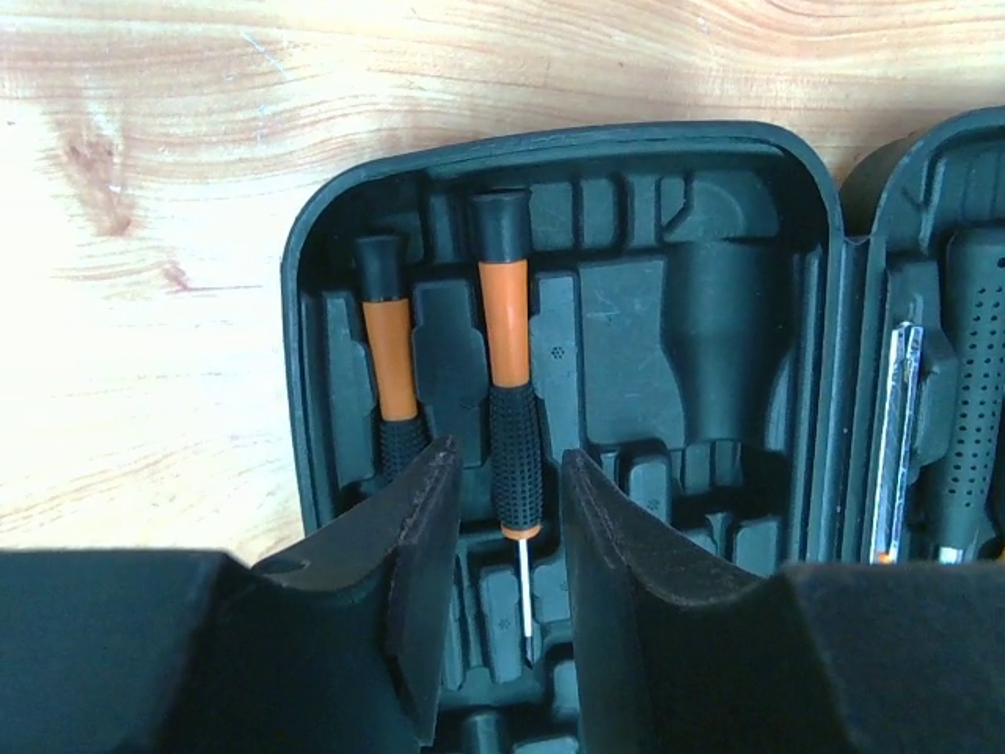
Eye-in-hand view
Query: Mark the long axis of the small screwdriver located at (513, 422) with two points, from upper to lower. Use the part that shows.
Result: (496, 190) and (530, 665)
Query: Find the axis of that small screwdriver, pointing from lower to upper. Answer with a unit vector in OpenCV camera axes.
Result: (-0.07, -0.94, -0.33)
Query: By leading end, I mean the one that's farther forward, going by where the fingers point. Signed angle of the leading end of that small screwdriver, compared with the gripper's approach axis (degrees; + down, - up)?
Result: -60
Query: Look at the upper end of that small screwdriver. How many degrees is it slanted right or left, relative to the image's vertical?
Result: 4° left
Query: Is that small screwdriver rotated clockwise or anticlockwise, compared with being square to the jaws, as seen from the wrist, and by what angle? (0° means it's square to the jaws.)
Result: 6° anticlockwise
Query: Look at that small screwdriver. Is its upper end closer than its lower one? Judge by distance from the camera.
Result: yes
